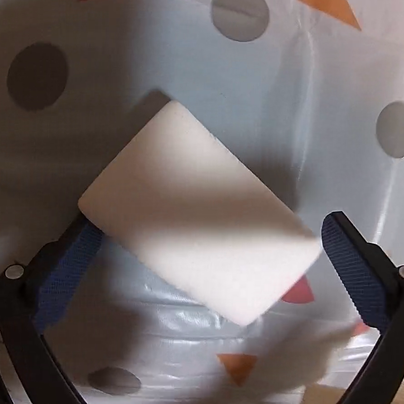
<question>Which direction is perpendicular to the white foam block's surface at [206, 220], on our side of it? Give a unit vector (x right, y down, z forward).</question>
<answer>(0.14, 0.22, -0.97)</answer>
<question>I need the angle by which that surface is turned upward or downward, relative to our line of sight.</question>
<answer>Down by 16°</answer>
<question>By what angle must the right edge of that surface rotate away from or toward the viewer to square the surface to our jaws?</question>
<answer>Turn it toward the viewer by 9°</answer>
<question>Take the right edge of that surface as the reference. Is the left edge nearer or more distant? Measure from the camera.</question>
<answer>Nearer</answer>
